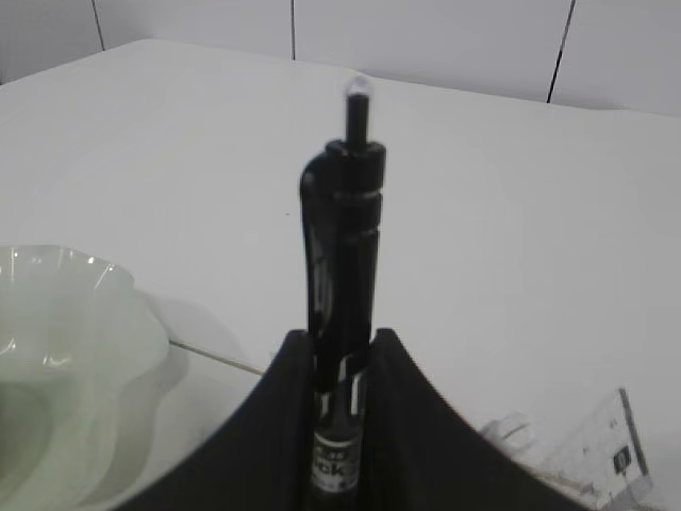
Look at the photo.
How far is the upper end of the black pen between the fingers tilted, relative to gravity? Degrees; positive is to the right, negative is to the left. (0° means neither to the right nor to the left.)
1
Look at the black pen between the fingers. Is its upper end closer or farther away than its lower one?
Closer.
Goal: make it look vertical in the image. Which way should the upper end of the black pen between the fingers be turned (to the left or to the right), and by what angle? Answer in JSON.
{"turn": "left", "degrees": 2}
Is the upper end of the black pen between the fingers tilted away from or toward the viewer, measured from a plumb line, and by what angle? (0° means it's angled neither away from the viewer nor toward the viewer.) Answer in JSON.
{"direction": "away", "degrees": 15}
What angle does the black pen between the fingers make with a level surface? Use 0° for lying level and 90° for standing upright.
75 deg.
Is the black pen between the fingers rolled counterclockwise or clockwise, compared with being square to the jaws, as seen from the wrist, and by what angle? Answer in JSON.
{"direction": "CW", "degrees": 2}
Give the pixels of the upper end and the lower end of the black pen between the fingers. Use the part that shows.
column 349, row 77 and column 333, row 510
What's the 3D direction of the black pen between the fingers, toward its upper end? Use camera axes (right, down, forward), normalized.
x=0.03, y=-0.93, z=-0.37
